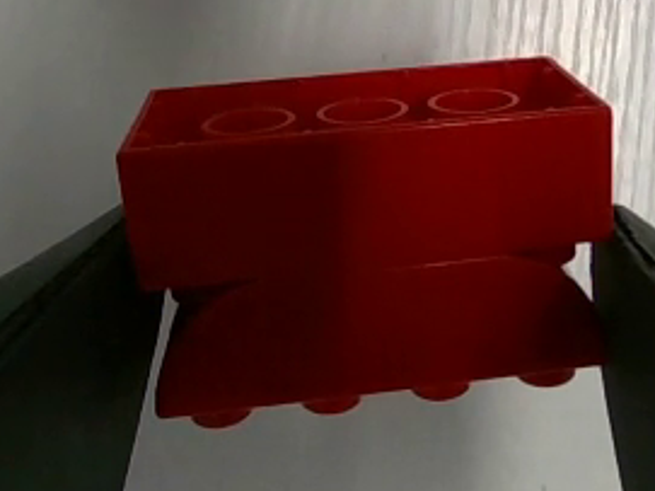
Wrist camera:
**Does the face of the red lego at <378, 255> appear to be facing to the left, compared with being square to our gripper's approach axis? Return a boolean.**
false

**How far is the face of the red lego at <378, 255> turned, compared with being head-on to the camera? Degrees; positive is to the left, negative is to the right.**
-5

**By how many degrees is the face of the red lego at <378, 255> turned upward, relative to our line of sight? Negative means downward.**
-24

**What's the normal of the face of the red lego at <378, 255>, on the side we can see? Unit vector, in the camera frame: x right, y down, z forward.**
[0.04, 0.40, -0.92]

